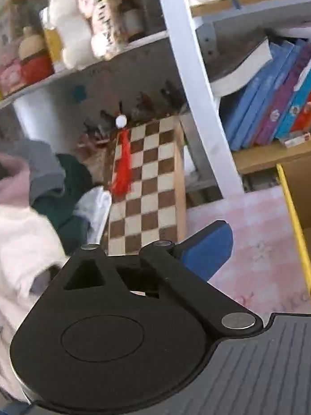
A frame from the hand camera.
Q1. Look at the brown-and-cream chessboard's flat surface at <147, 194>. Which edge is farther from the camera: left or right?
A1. Left

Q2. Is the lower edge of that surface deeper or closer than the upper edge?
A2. Closer

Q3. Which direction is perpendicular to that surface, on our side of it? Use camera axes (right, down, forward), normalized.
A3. (-0.44, -0.45, -0.77)

